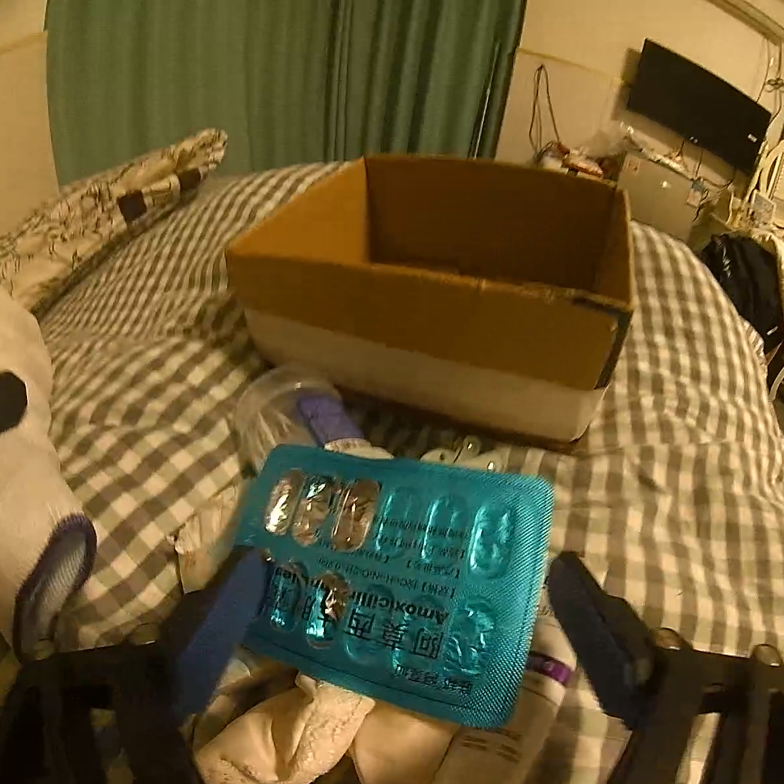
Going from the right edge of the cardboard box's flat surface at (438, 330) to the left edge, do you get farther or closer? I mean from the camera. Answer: Farther.
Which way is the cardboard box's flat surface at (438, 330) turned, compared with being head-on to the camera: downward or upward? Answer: Down.
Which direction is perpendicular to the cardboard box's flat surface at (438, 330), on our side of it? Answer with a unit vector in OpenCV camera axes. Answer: [-0.38, 0.69, -0.62]
